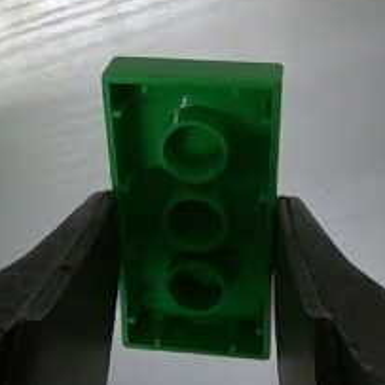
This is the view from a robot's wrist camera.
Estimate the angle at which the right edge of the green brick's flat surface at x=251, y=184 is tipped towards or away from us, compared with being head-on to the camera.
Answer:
5° towards
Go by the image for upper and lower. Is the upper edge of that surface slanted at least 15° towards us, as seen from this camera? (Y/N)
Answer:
Y
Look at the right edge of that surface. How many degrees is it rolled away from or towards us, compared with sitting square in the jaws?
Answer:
5° towards
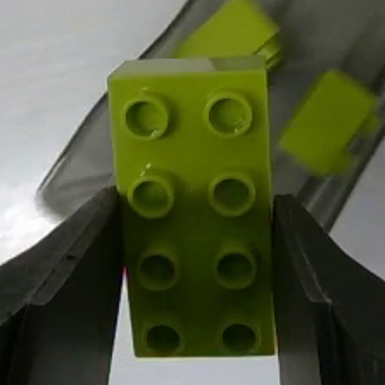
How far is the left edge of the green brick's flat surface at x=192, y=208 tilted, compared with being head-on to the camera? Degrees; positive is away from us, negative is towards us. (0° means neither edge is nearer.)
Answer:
4
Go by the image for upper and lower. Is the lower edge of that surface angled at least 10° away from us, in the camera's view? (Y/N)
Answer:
Y
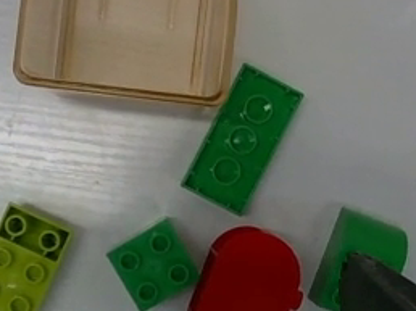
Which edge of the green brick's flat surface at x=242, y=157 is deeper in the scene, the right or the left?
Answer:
right
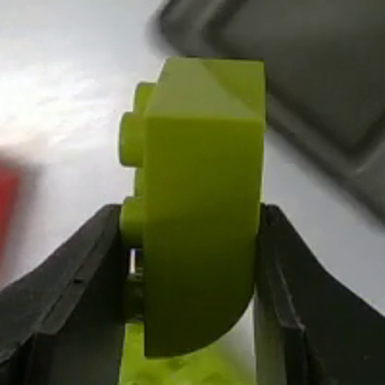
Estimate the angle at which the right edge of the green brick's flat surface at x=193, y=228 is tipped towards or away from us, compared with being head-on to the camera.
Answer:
0°
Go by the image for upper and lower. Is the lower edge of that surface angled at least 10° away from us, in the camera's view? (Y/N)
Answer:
Y
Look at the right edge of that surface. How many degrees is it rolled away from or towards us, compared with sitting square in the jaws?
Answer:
2° away
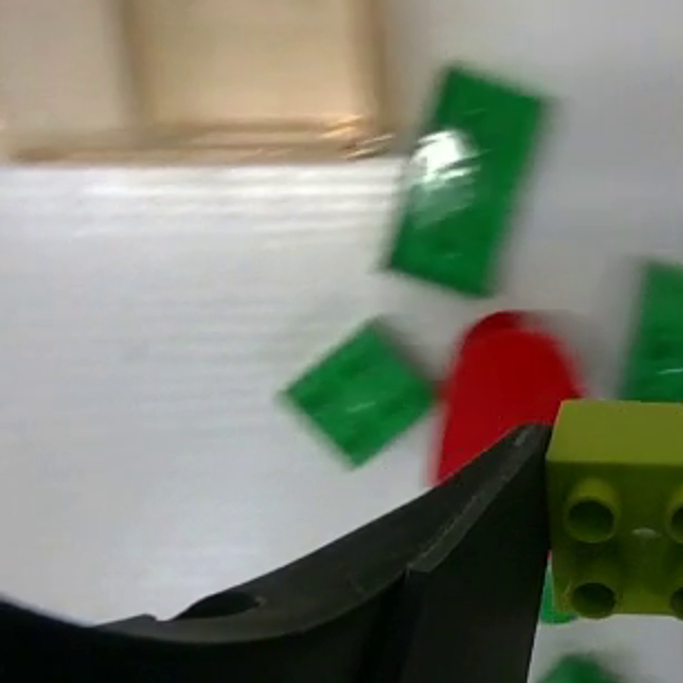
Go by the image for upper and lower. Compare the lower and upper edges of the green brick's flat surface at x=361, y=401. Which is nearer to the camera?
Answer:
upper
